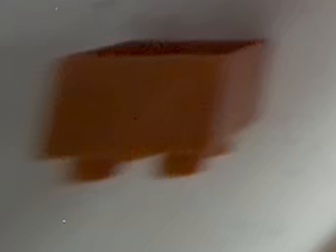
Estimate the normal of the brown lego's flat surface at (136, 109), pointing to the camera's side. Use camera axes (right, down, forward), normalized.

(-0.34, 0.12, -0.93)

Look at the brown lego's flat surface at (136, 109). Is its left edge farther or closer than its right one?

Farther.

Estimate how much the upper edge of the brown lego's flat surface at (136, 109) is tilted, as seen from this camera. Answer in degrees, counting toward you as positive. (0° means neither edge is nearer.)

6

